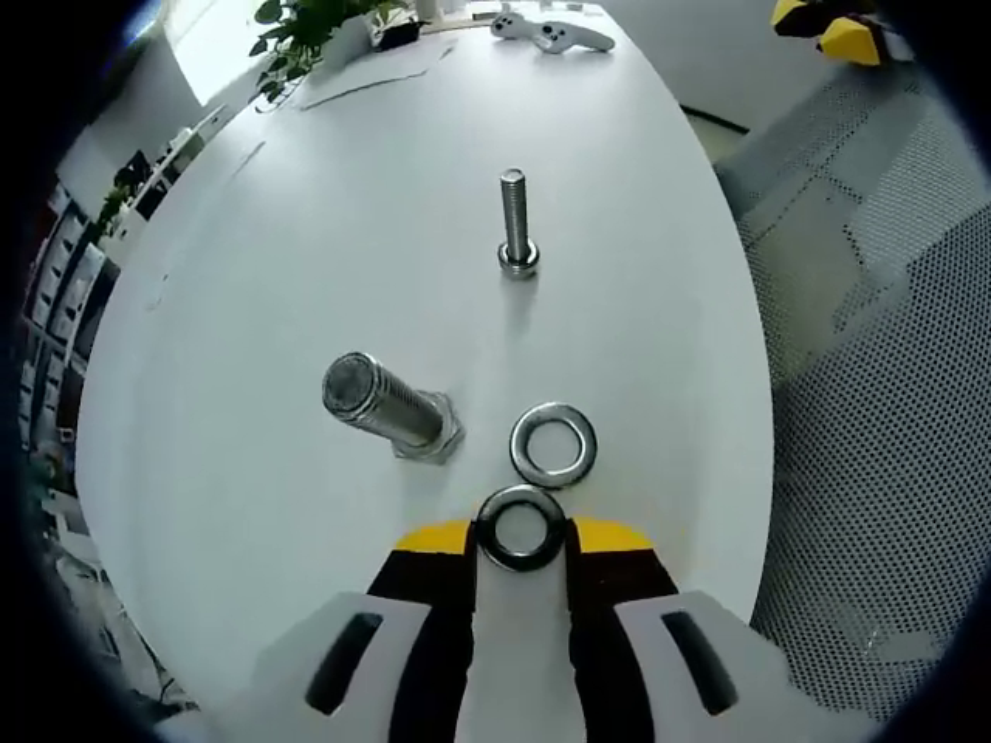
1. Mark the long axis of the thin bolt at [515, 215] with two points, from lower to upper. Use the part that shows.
[519, 262] and [512, 169]
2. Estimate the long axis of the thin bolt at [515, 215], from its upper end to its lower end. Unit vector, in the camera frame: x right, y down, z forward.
[0.11, 0.32, 0.94]
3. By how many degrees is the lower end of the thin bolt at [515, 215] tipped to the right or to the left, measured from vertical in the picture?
Right by 4 deg.
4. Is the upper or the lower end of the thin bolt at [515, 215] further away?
Lower.
